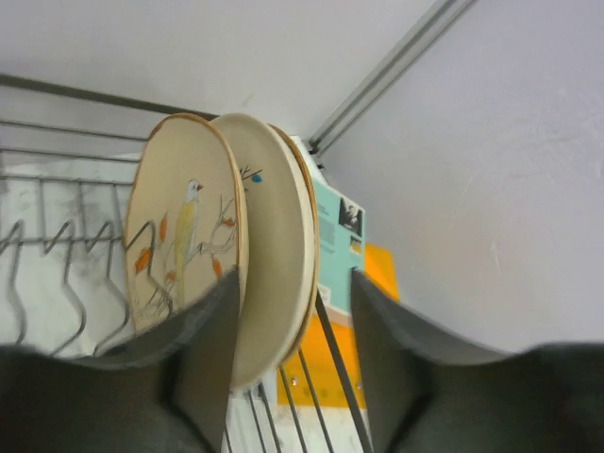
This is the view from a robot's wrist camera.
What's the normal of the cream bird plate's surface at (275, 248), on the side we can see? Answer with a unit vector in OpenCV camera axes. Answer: (-0.50, -0.12, -0.86)
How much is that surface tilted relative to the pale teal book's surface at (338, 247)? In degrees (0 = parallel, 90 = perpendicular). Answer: 71°
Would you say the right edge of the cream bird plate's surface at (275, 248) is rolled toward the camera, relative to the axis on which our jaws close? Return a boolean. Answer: True
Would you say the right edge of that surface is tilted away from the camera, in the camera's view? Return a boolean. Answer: False
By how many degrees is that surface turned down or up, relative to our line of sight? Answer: Up by 5°
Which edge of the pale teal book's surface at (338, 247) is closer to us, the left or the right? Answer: The left edge
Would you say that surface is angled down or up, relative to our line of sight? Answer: Up
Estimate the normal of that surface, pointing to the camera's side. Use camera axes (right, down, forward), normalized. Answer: (0.59, -0.48, -0.65)
